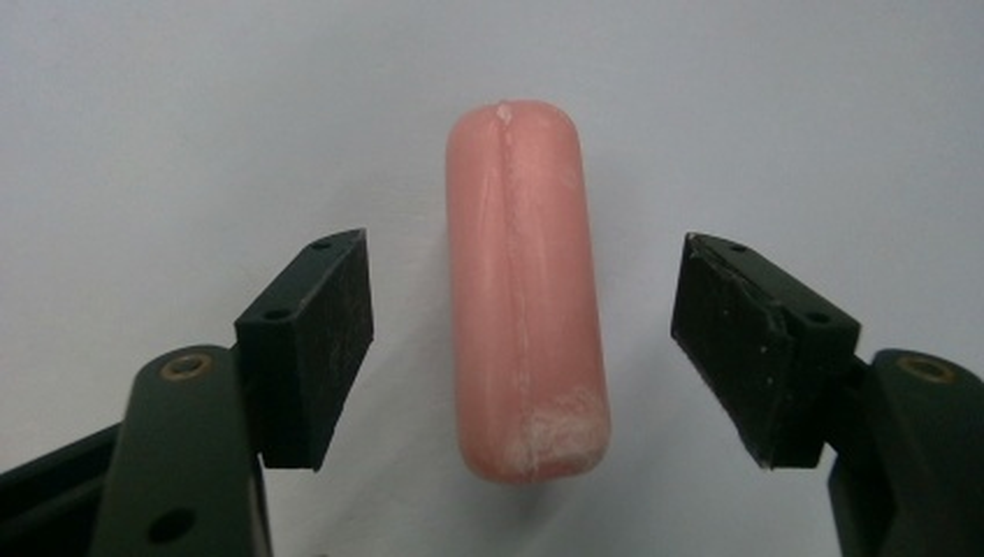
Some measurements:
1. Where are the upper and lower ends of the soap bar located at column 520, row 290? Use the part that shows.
column 508, row 102 and column 533, row 481
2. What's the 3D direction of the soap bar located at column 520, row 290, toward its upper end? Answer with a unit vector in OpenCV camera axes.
x=-0.05, y=-0.97, z=0.24
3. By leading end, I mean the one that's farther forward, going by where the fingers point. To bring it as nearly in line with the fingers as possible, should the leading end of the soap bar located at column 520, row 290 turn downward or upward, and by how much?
turn it downward by 59 degrees
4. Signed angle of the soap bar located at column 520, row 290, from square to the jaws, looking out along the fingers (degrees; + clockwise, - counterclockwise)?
-3
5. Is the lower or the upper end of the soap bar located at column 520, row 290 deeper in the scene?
the upper end
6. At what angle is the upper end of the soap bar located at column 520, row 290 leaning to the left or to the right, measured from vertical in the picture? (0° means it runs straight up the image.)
to the left by 4 degrees
